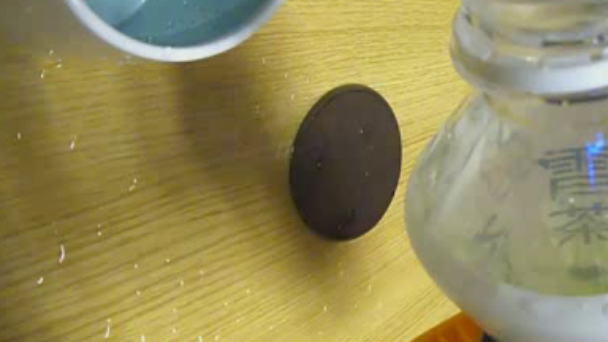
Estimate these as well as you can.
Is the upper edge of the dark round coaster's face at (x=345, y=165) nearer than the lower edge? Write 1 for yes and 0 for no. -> 1
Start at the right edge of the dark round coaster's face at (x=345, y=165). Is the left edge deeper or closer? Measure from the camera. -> closer
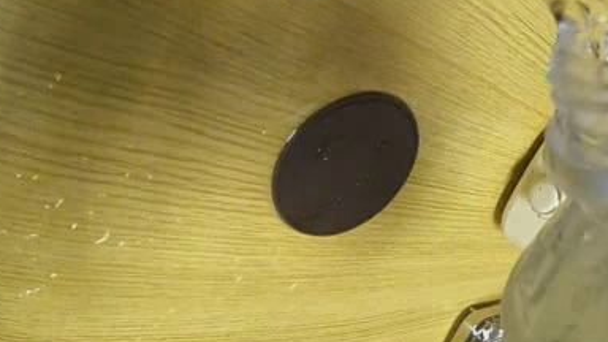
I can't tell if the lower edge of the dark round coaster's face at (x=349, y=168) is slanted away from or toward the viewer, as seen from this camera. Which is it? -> away
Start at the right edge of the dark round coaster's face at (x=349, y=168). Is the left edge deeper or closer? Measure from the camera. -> closer
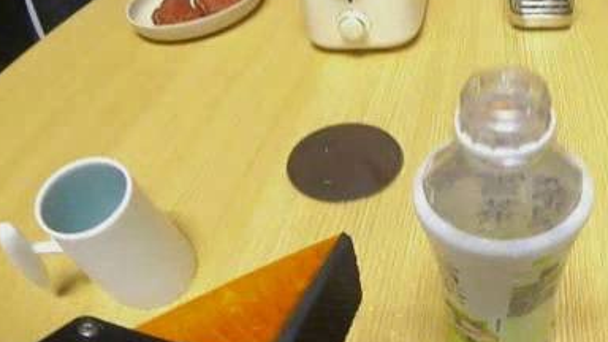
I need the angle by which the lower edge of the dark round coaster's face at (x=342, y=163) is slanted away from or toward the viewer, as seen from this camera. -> toward by 43°
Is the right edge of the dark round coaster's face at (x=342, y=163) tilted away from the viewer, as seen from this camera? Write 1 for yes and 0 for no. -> 0
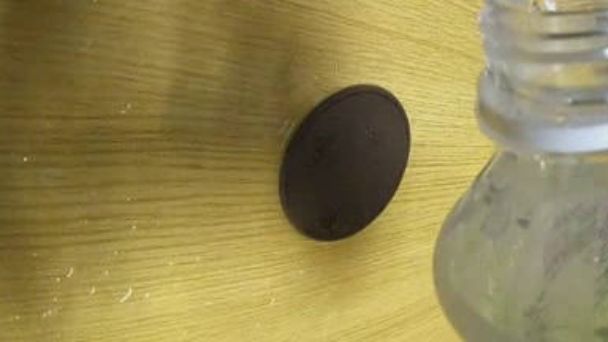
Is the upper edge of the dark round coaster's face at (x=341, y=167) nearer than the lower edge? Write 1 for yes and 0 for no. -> 1
